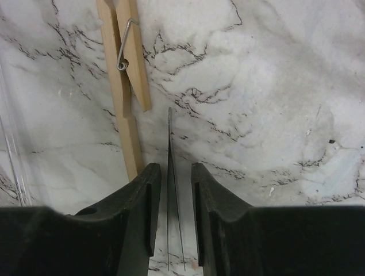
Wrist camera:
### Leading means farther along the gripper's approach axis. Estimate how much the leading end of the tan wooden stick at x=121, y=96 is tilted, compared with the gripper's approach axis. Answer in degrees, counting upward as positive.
59

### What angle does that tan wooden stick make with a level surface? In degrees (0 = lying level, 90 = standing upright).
4 degrees

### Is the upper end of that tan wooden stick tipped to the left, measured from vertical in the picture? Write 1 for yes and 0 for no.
1

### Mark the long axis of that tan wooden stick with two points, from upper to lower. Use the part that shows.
x=103, y=0 and x=136, y=179

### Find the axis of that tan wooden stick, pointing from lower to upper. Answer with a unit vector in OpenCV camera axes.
x=-0.10, y=-0.94, z=-0.32

